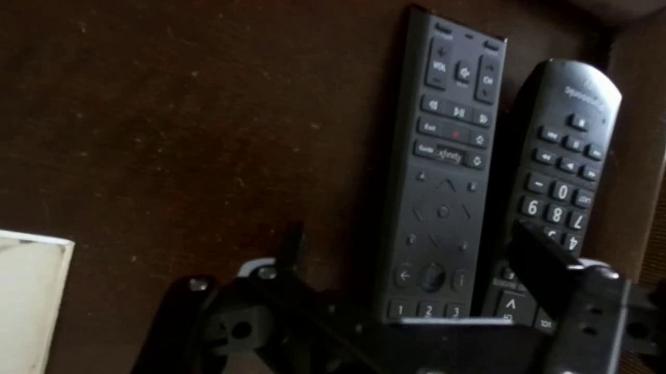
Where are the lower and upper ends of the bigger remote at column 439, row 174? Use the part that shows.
column 419, row 330 and column 461, row 9
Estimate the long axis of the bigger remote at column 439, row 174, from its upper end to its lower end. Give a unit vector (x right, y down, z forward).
[-0.14, 0.99, -0.04]
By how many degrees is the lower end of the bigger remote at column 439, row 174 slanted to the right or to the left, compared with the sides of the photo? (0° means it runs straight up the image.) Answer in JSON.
{"direction": "left", "degrees": 7}
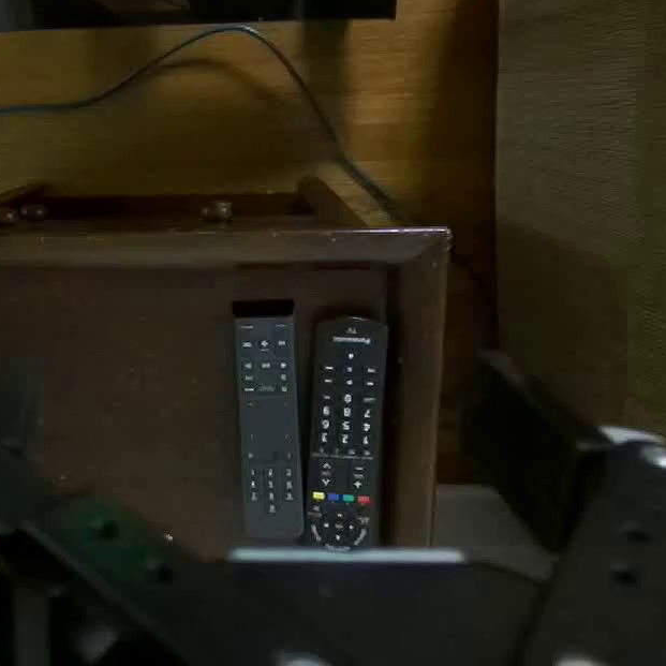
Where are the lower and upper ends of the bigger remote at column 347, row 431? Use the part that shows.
column 344, row 550 and column 350, row 317
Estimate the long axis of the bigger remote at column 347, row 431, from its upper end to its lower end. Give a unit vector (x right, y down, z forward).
[-0.03, 0.96, 0.28]
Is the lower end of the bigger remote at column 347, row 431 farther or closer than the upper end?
Farther.
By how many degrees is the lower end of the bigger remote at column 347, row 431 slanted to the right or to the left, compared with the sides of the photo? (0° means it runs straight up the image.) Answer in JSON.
{"direction": "left", "degrees": 1}
